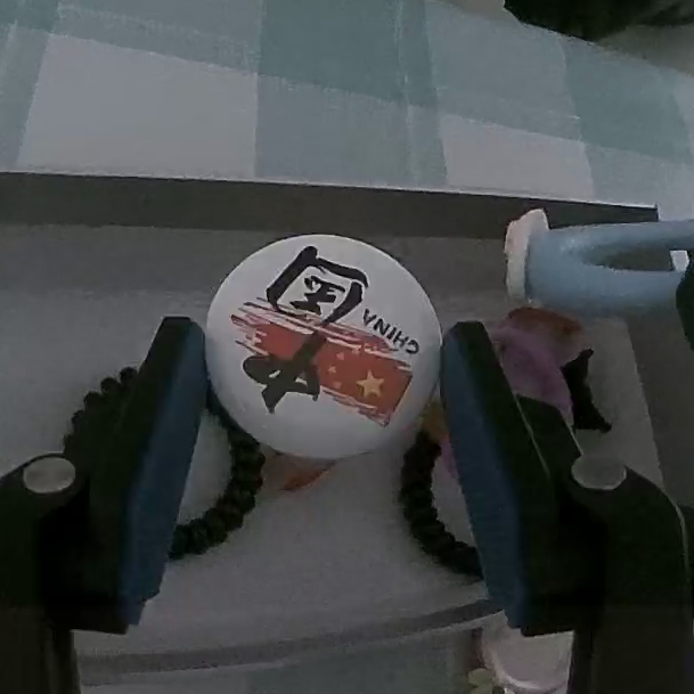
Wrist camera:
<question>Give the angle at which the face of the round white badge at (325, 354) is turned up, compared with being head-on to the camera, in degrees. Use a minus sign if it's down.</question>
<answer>16</answer>
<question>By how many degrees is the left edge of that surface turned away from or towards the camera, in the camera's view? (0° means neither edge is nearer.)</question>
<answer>towards by 4 degrees</answer>
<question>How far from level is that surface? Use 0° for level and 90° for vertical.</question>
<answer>17 degrees</answer>
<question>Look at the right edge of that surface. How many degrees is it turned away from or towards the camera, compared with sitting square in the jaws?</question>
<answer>away by 3 degrees</answer>
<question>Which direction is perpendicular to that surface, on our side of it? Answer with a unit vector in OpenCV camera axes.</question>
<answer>(0.10, -0.29, -0.95)</answer>
